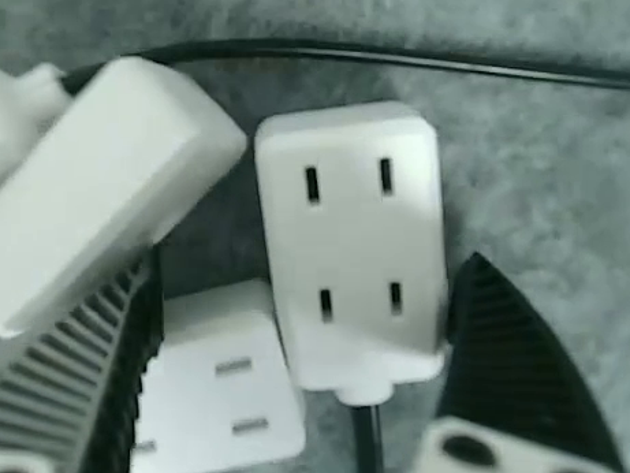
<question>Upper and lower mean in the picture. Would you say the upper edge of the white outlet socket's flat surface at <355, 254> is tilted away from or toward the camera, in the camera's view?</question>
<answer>Toward</answer>
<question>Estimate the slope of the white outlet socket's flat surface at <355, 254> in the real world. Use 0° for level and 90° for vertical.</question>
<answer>2°</answer>
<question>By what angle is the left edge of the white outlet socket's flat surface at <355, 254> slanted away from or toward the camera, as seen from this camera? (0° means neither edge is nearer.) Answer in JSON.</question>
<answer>{"direction": "toward", "degrees": 6}</answer>
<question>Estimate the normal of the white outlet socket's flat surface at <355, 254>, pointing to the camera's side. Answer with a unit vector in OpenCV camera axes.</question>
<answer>[0.04, 0.36, -0.93]</answer>
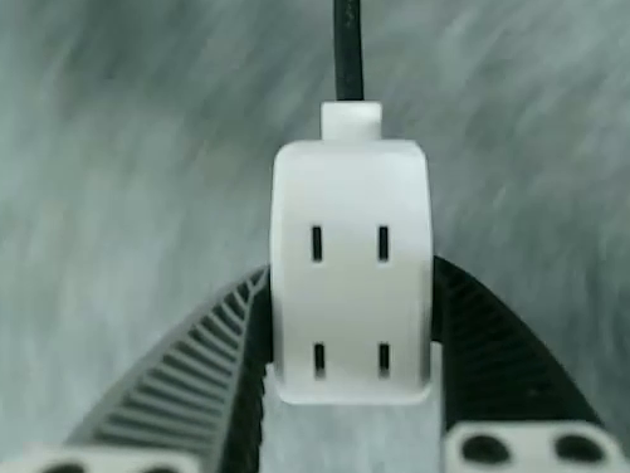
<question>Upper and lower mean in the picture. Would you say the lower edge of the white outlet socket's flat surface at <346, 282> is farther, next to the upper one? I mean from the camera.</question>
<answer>Yes</answer>
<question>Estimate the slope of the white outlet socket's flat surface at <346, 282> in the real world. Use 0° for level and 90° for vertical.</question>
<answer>12°</answer>
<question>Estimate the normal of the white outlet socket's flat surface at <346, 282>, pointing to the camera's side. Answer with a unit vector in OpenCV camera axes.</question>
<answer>[-0.13, 0.21, -0.97]</answer>
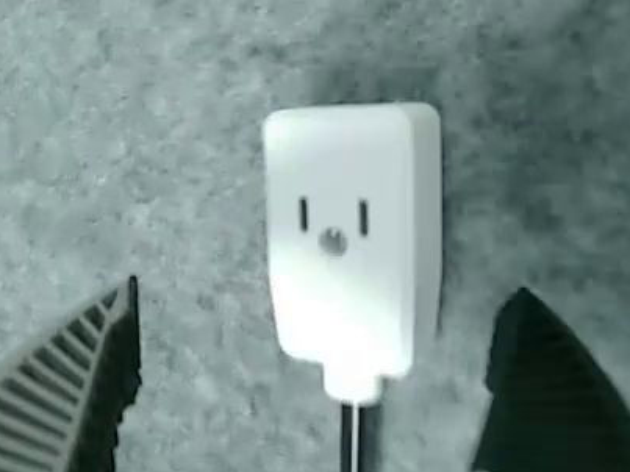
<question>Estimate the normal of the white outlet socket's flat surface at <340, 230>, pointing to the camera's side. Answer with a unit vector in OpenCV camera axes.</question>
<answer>[-0.44, 0.16, -0.88]</answer>
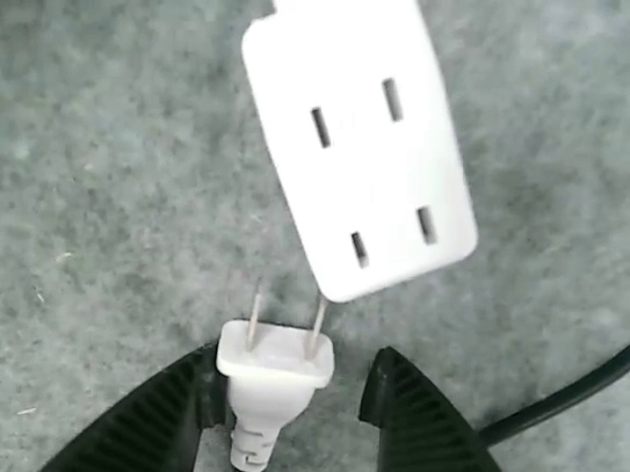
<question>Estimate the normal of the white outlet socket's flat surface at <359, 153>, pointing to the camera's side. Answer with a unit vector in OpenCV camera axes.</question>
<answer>[0.13, 0.26, -0.96]</answer>
